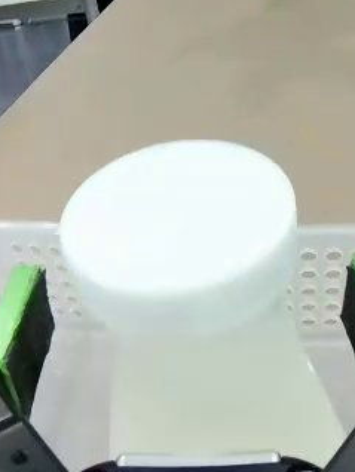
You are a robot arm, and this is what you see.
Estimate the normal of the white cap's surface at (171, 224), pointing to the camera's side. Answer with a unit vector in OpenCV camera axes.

(-0.18, -0.73, -0.66)

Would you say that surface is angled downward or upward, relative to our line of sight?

Up.

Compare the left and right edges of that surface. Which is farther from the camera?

Left.

